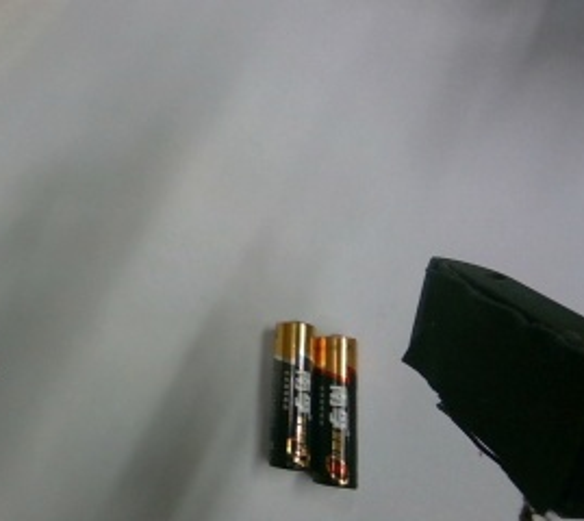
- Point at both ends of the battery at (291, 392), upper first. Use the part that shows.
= (294, 321) and (288, 468)
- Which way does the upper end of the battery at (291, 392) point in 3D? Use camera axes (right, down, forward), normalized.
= [0.04, -0.93, 0.35]
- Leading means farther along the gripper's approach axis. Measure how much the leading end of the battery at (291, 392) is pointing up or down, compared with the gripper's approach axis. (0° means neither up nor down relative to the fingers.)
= up by 53 deg
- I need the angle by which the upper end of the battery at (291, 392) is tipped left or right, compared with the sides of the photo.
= right by 2 deg
